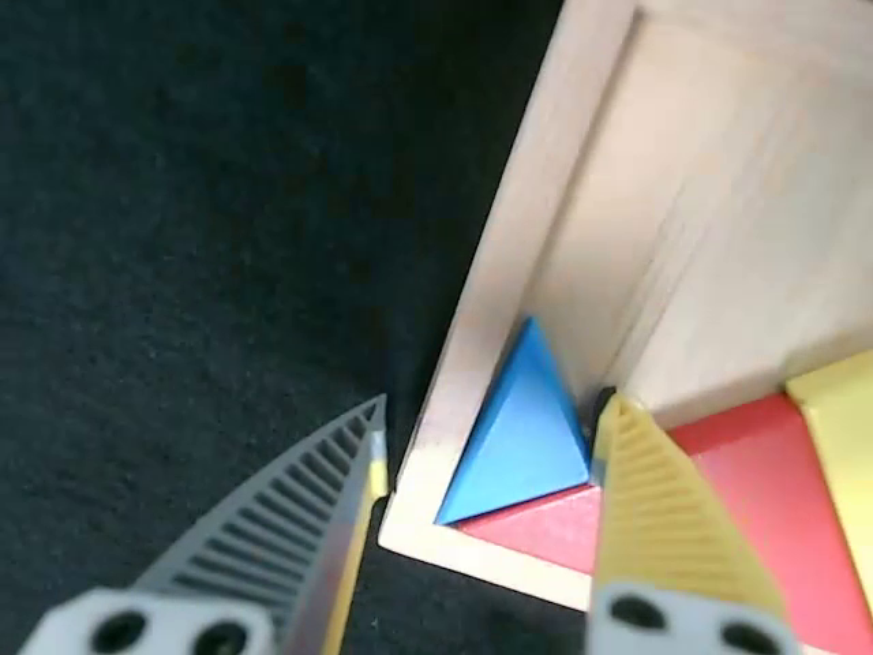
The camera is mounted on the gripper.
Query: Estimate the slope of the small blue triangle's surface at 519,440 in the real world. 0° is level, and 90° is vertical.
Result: 1 degree
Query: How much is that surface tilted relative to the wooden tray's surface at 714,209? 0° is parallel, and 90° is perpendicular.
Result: 2 degrees
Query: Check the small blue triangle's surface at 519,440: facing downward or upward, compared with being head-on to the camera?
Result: Down
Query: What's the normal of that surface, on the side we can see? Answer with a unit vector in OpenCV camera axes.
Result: [-0.06, 0.40, -0.91]
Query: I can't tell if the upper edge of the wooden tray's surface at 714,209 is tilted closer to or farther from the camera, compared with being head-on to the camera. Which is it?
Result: Closer
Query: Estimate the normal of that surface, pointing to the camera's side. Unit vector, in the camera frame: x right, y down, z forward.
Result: [-0.06, 0.43, -0.90]
